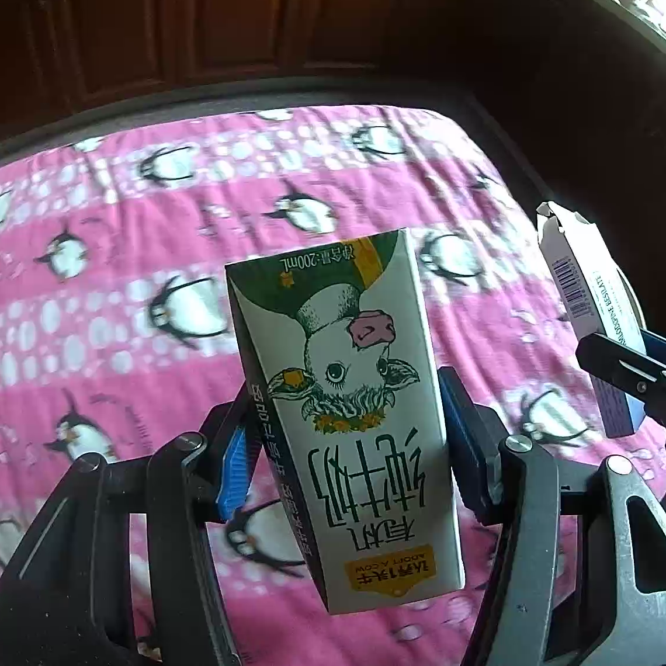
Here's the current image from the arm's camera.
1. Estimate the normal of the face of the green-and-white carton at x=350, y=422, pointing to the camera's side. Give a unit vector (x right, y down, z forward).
x=-0.02, y=0.07, z=-1.00
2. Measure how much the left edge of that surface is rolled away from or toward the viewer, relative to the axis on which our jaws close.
toward the viewer by 2°
